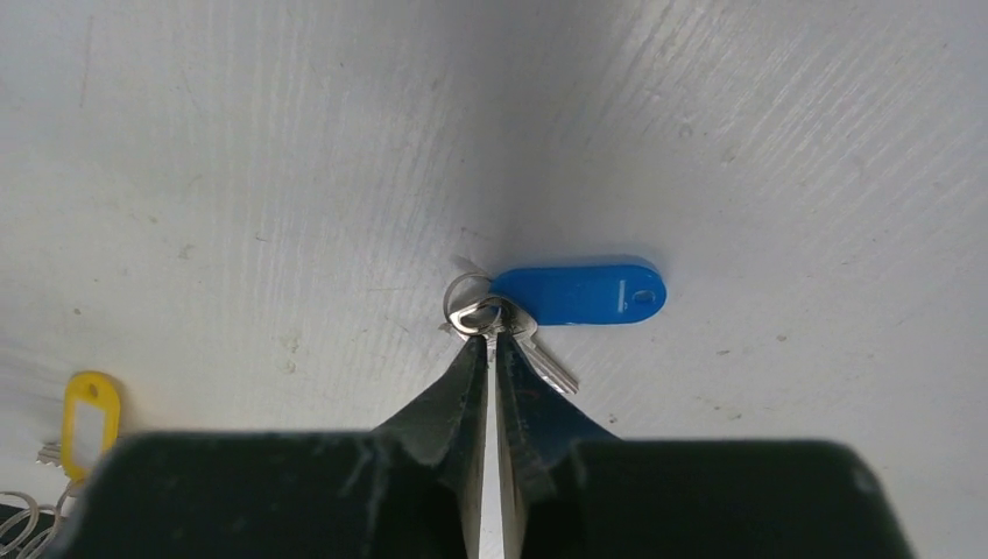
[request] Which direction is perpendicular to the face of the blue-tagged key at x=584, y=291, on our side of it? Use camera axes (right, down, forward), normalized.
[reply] x=-0.12, y=0.58, z=-0.80
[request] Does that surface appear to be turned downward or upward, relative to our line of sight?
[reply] downward
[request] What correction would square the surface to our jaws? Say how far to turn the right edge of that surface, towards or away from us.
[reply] turn it away from us by 7 deg
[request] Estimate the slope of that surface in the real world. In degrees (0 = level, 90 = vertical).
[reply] 4 deg
